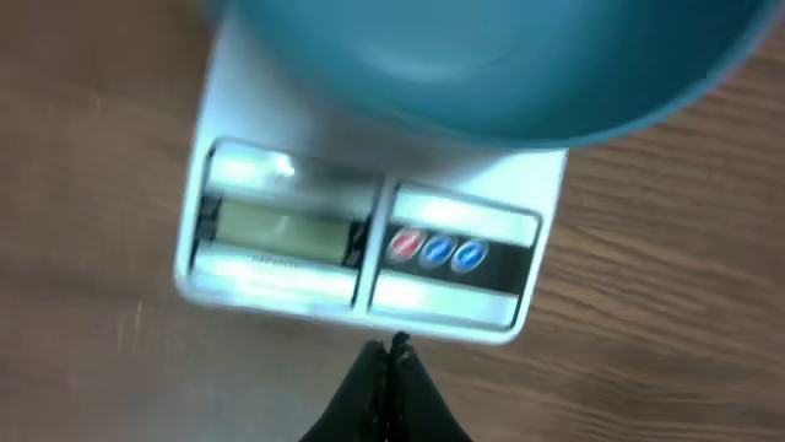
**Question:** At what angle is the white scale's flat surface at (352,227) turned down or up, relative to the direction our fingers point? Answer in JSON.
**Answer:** {"direction": "up", "degrees": 19}

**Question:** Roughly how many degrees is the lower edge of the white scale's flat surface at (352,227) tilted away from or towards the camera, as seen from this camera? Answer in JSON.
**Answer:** {"direction": "away", "degrees": 8}

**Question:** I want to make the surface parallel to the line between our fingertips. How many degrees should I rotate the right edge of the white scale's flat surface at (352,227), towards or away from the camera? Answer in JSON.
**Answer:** {"turn": "towards", "degrees": 8}

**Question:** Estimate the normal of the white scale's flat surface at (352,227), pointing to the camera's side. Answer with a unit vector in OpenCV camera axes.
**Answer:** (0.14, 0.13, -0.98)

